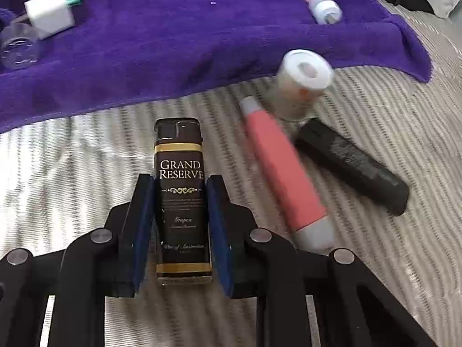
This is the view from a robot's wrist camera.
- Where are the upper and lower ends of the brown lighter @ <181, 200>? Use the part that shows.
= <176, 117> and <185, 282>
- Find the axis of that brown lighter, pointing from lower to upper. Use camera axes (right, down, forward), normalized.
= [-0.14, -0.93, 0.34]
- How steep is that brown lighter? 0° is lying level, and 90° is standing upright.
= 1°
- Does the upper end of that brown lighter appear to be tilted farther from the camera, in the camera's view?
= yep
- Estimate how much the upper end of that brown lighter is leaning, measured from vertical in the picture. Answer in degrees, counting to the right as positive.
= -3
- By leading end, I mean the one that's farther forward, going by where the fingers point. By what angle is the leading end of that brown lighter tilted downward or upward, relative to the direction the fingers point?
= 41° up
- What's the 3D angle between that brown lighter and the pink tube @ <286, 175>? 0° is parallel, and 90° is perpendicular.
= 14°
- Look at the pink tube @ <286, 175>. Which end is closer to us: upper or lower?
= lower
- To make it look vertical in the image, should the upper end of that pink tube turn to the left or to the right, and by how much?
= turn it 26° right
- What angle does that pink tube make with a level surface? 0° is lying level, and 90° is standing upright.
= 2°
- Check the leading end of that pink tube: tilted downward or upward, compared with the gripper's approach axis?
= up
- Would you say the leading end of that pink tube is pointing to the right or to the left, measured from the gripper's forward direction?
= left
